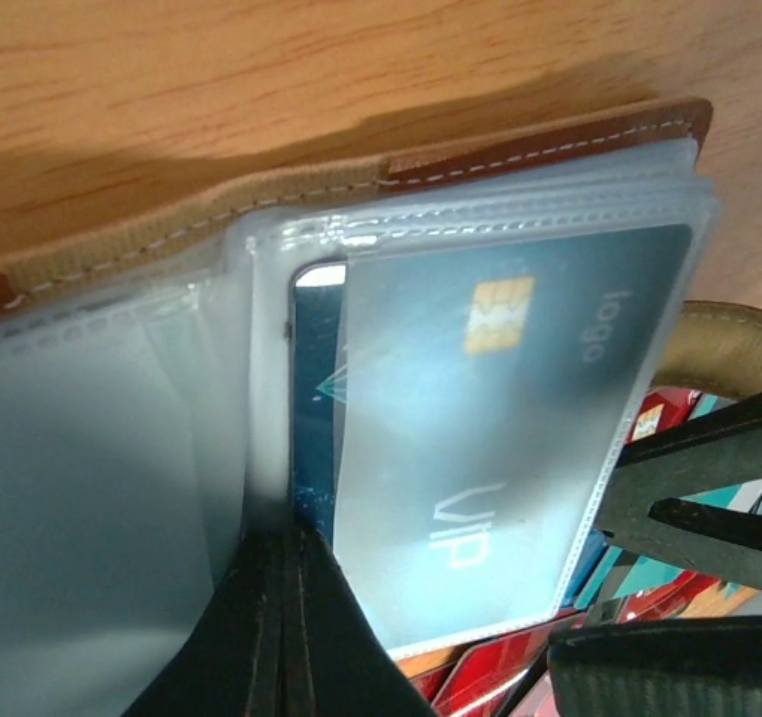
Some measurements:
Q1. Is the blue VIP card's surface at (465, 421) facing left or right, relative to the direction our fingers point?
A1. Right

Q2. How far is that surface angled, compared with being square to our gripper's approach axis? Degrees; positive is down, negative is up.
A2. 7

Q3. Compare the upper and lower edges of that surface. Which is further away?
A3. The lower edge

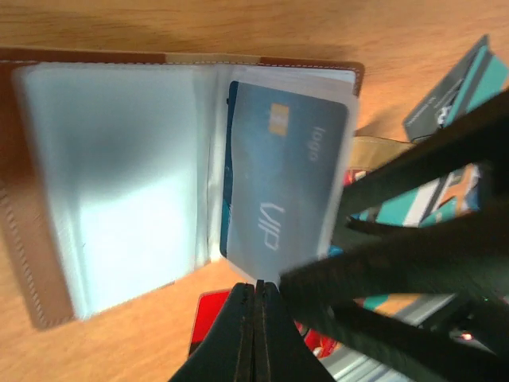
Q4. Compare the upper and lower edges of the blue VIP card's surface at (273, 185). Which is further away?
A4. The lower edge

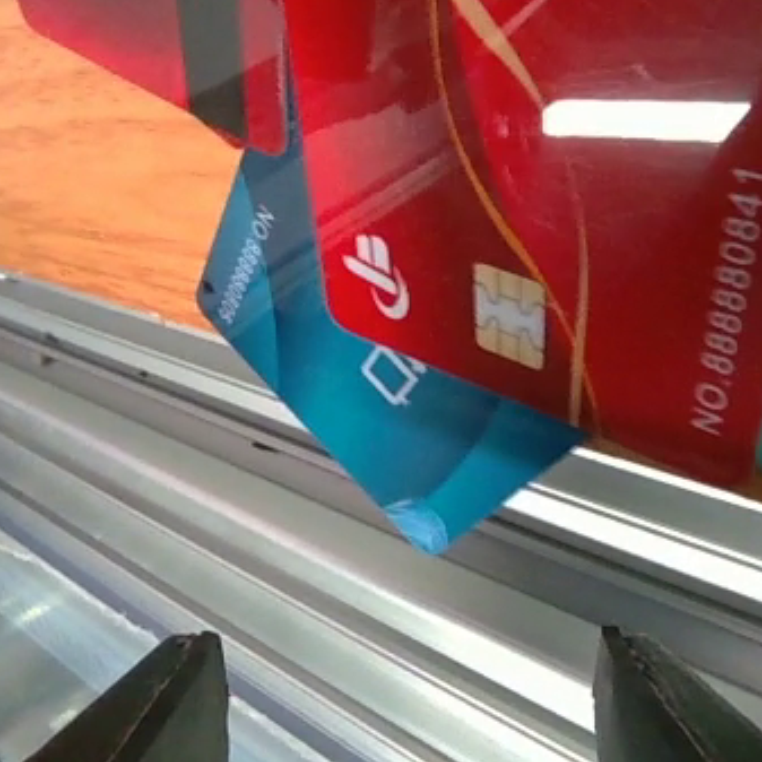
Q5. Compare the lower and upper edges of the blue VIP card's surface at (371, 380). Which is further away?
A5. The lower edge

